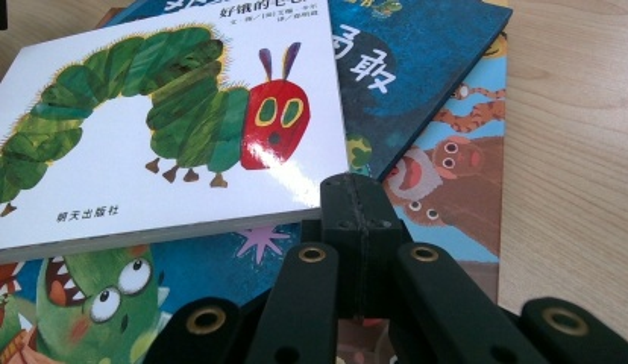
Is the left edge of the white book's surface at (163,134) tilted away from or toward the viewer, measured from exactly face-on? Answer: away
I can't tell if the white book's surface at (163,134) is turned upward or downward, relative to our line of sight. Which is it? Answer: up
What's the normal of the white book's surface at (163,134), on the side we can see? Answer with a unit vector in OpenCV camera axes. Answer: x=-0.18, y=-0.47, z=-0.86
